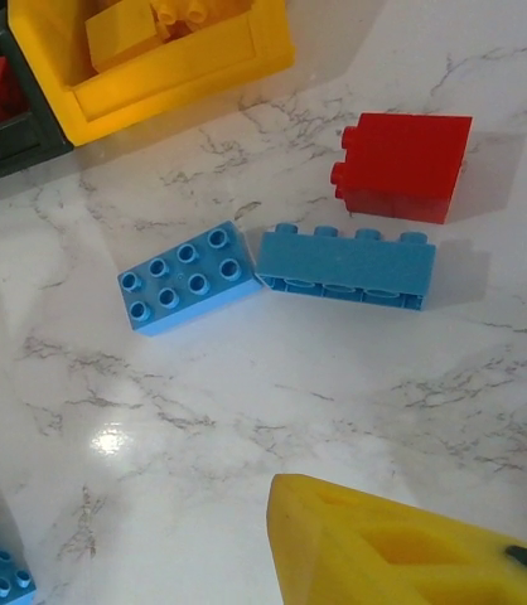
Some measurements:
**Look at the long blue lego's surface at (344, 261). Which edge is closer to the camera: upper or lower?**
The lower edge.

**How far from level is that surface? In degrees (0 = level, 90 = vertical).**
1°.

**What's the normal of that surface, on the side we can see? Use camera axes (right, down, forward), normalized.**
(-0.21, -0.20, -0.95)

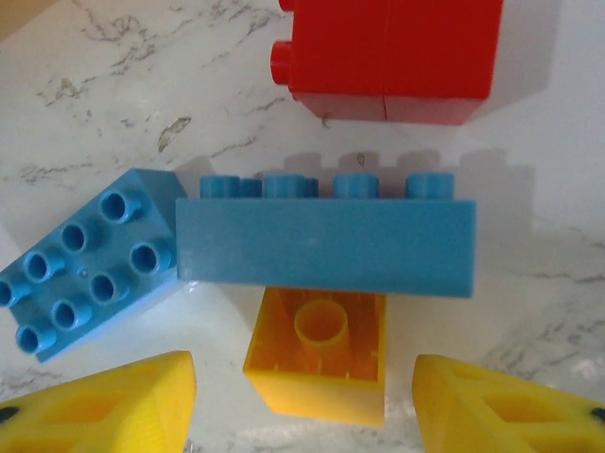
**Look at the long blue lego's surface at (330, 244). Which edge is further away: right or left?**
The left edge.

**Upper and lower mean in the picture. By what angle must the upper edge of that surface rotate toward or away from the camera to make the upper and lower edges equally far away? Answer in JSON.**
{"turn": "away", "degrees": 8}

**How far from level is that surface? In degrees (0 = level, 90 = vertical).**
1°.

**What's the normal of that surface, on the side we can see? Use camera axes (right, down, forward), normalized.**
(-0.23, 0.09, -0.97)

